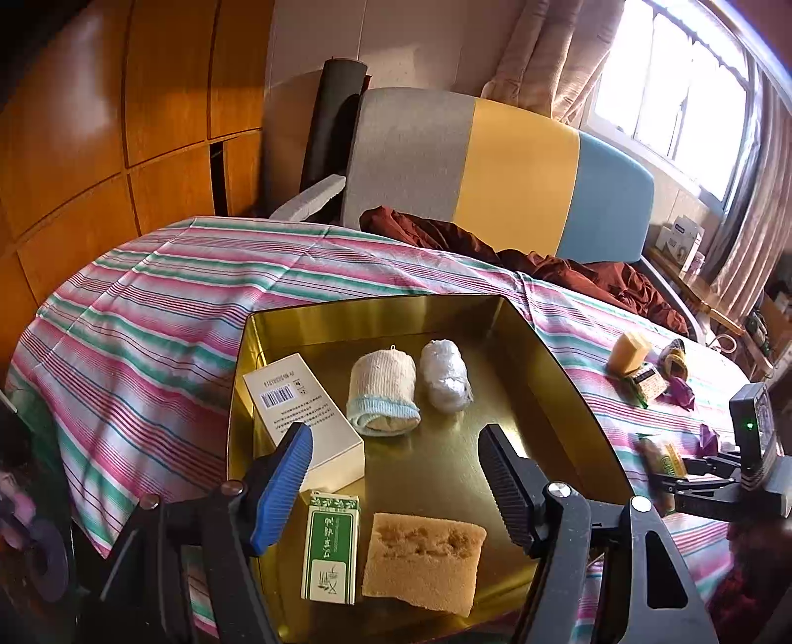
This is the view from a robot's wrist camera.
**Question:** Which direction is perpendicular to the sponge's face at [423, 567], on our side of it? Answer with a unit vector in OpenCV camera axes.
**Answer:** x=0.02, y=-0.82, z=-0.57

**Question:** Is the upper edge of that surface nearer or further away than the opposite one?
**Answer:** further away

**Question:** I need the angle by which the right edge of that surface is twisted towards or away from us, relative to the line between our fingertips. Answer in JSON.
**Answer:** {"direction": "none", "degrees": 0}

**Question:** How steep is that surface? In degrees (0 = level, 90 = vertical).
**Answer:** 7 degrees

